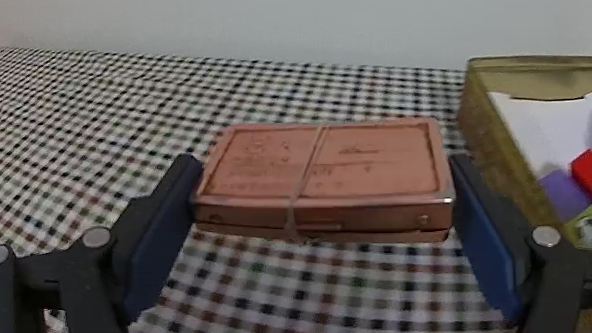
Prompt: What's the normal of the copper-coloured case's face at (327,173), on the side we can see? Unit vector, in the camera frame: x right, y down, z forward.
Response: [-0.15, -0.75, -0.65]

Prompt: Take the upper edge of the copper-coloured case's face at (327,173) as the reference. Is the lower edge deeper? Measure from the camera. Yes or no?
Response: No

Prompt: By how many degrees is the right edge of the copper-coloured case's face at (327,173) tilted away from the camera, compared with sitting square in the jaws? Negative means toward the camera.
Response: -7

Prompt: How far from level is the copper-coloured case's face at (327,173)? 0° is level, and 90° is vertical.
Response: 6 degrees

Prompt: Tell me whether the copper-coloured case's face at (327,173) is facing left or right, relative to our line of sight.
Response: Left

